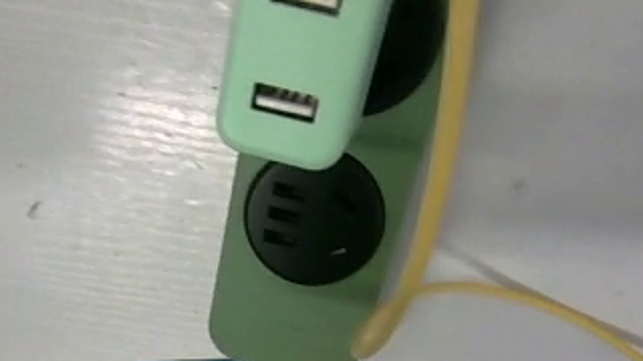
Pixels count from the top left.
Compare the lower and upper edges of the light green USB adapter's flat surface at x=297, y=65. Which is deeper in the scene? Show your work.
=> Normal (right, down, forward): [-0.11, 0.26, -0.96]
Result: lower
